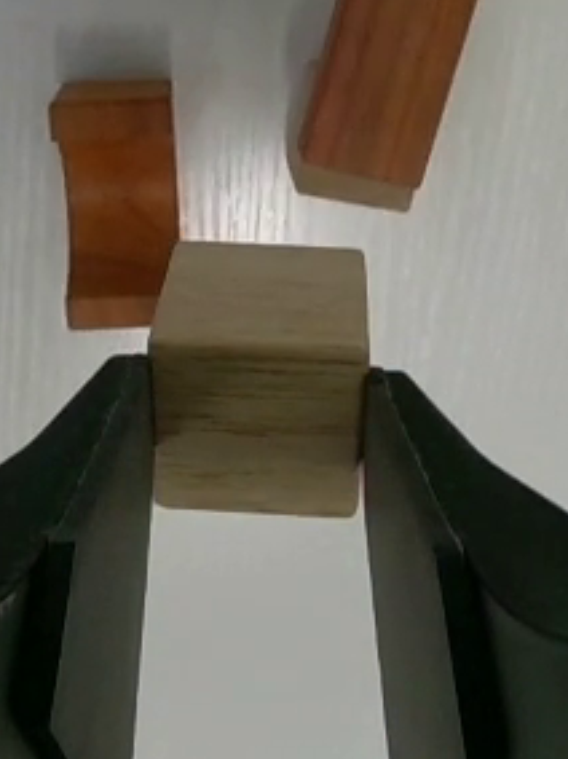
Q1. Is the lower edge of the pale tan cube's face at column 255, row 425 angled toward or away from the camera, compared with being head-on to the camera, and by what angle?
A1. 35° away.

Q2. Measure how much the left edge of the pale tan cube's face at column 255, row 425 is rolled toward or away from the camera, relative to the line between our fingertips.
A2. 4° away.

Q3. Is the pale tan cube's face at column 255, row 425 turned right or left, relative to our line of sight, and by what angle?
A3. 5° left.

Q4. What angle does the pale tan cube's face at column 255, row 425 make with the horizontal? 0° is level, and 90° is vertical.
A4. 10°.

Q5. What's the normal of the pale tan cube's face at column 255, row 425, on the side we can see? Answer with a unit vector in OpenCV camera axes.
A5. [-0.04, 0.53, -0.85]

